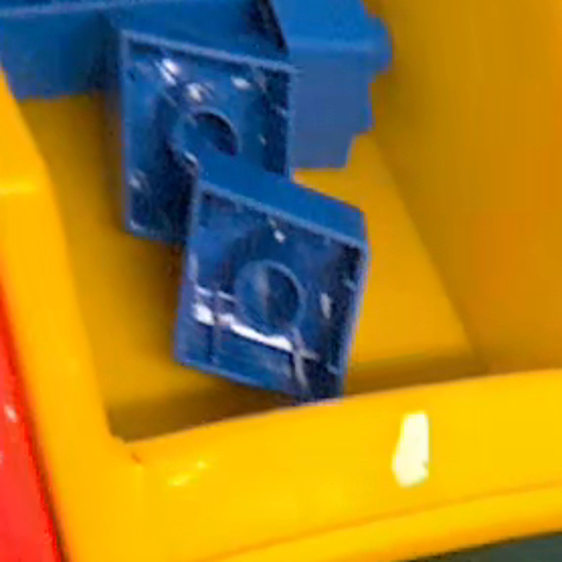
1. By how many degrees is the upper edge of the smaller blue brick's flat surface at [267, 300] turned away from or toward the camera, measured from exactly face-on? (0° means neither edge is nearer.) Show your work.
Normal (right, down, forward): x=0.04, y=0.01, z=-1.00
Result: toward by 1 degree
